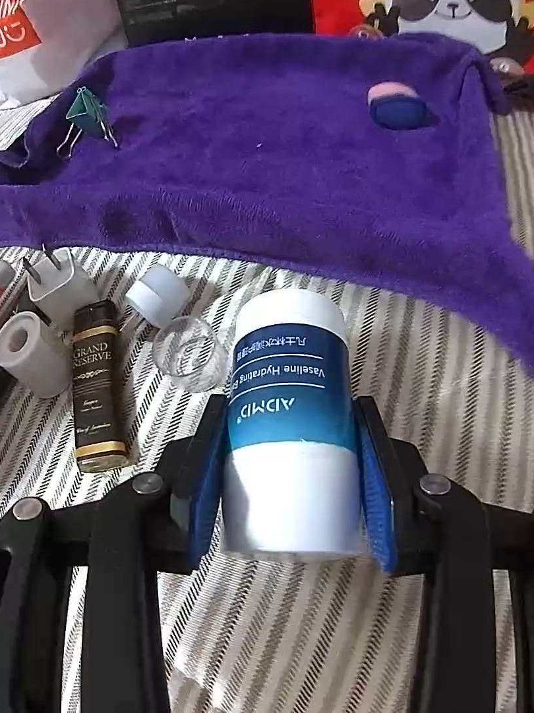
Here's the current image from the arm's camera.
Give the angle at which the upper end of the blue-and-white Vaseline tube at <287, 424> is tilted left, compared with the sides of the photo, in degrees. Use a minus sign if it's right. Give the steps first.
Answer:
Ends: upper <289, 289>; lower <286, 558>
Result: -1
